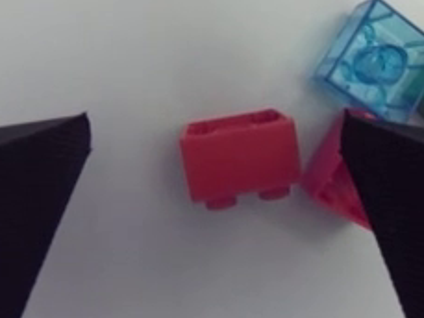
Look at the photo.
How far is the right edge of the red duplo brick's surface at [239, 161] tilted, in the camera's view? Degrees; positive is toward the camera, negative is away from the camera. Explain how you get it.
Normal (right, down, forward): (0.01, 0.21, -0.98)
Result: -5
